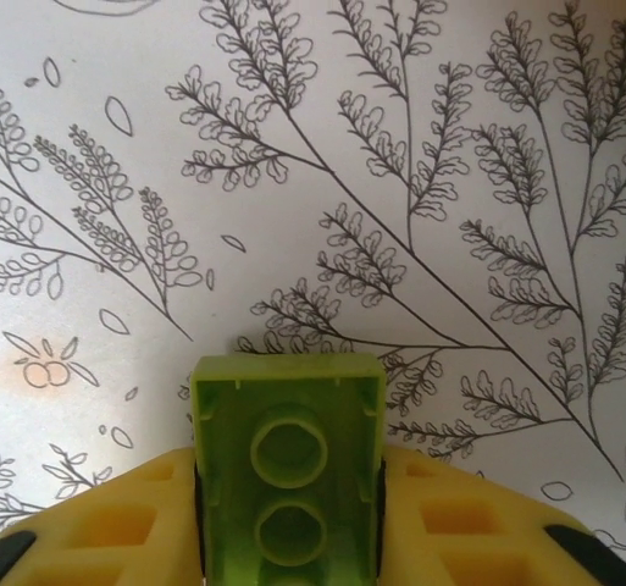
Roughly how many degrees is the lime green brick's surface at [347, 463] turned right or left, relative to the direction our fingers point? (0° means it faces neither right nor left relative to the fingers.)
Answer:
1 degree right
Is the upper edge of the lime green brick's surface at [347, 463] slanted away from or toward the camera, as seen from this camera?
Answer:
toward
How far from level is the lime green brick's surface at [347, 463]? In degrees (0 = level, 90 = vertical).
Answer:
3 degrees
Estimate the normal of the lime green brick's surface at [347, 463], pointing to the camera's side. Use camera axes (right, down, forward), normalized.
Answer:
x=0.08, y=0.15, z=-0.99
